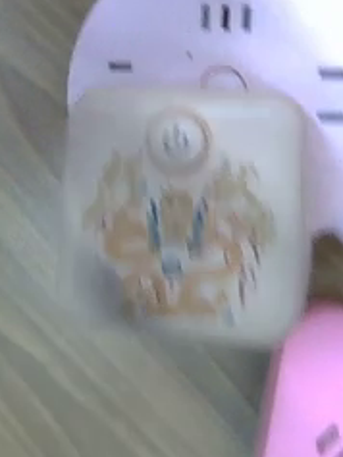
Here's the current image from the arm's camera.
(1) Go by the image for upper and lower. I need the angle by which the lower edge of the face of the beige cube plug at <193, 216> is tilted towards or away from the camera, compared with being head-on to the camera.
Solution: 6 deg away
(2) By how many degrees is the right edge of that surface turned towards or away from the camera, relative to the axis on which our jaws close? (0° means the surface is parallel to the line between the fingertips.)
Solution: 11 deg towards
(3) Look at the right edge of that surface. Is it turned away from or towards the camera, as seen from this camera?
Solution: Towards
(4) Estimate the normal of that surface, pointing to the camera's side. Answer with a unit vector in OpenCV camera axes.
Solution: [-0.21, 0.12, -0.97]
